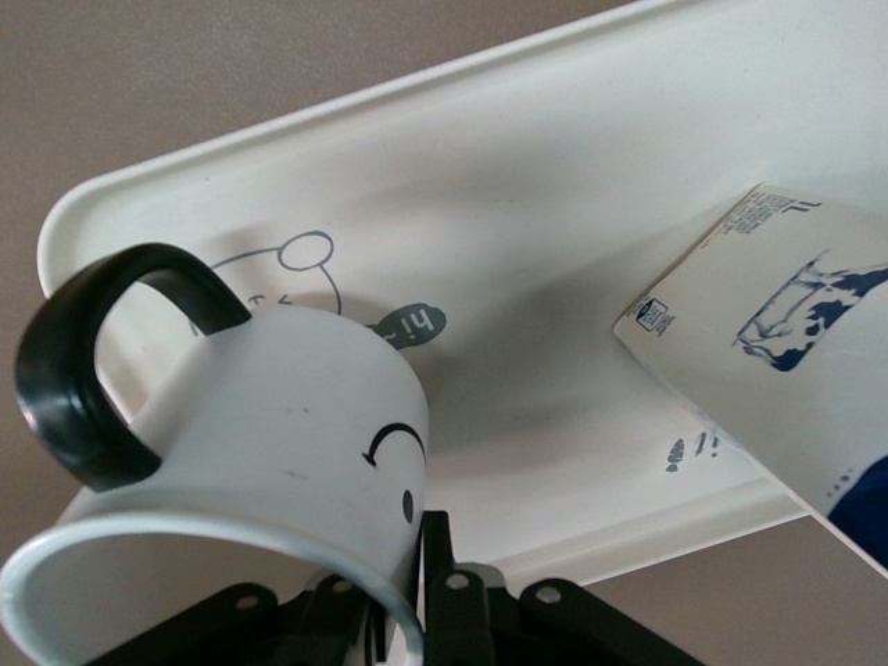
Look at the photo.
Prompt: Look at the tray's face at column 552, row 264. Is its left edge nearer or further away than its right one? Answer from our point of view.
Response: Nearer.

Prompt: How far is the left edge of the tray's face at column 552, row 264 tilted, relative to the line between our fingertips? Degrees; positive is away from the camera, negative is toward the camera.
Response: -6

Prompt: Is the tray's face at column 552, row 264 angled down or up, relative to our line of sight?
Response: Down.

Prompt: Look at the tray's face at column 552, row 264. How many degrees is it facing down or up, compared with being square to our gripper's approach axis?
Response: 19 degrees down.

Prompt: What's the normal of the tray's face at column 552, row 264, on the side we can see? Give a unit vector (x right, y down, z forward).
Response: (0.10, 0.39, -0.92)

